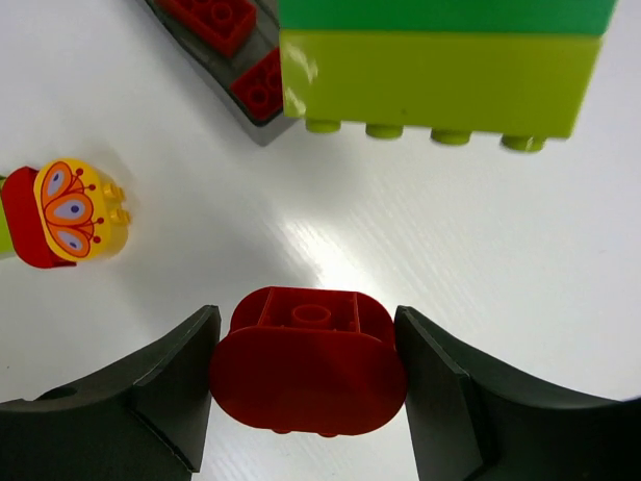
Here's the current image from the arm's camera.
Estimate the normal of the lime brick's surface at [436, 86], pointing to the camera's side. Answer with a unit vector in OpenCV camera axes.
[-0.25, 0.51, -0.82]
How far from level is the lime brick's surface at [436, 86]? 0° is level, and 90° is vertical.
40°
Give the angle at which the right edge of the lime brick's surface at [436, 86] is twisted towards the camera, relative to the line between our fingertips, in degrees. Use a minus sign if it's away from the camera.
16
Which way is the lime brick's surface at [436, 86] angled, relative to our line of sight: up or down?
down
